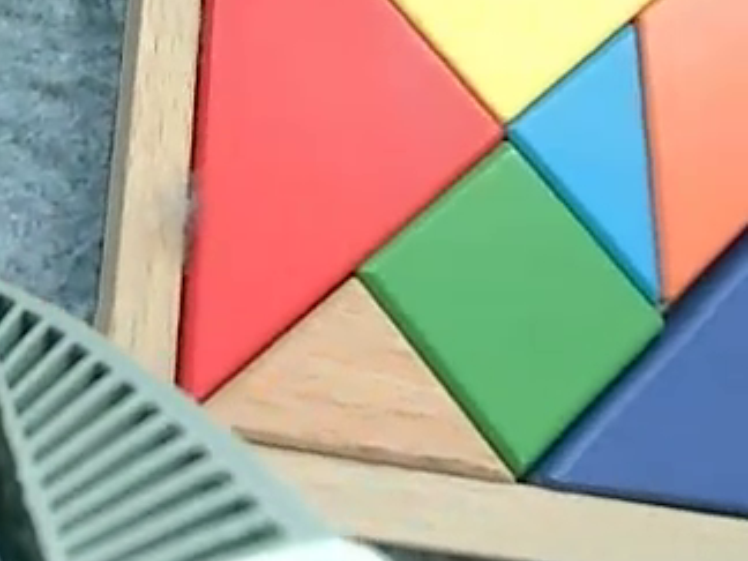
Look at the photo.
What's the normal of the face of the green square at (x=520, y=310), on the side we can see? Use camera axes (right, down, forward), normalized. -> (0.49, -0.21, -0.85)
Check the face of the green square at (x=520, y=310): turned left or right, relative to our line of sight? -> right
